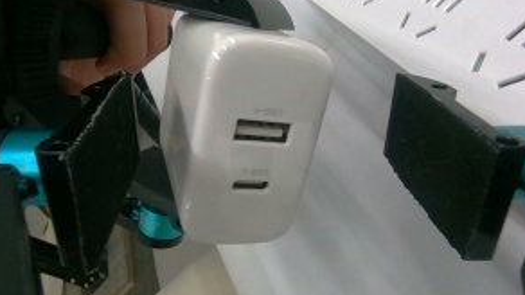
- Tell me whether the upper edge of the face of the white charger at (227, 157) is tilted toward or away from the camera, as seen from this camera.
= Toward the camera.
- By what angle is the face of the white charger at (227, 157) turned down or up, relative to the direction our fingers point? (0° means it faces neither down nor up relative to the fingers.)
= 3 deg down.
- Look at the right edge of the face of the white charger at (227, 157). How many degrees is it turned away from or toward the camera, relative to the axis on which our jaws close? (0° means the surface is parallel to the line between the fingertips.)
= 7 deg away from the camera.
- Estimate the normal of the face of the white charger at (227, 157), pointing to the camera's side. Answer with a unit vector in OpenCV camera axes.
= [0.20, 0.41, -0.89]
